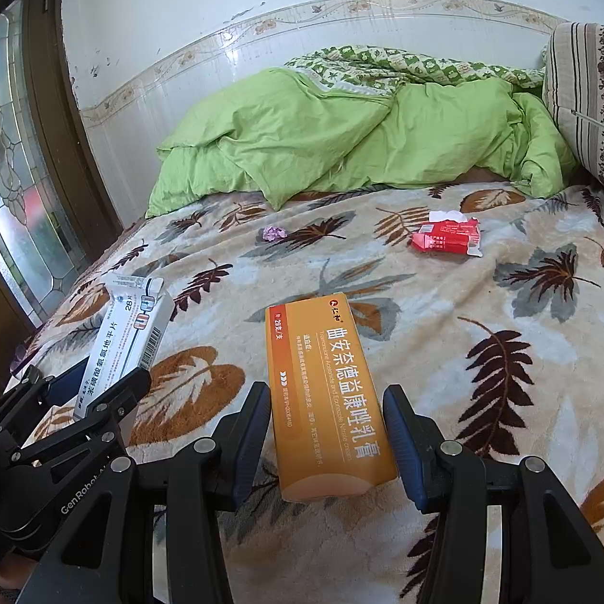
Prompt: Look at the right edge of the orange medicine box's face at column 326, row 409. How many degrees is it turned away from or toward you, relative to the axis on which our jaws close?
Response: toward me by 5°

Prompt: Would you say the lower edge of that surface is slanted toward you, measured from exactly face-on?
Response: yes

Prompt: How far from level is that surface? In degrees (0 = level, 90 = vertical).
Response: 7°

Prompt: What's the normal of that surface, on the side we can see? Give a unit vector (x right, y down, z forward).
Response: x=-0.13, y=-0.74, z=-0.66

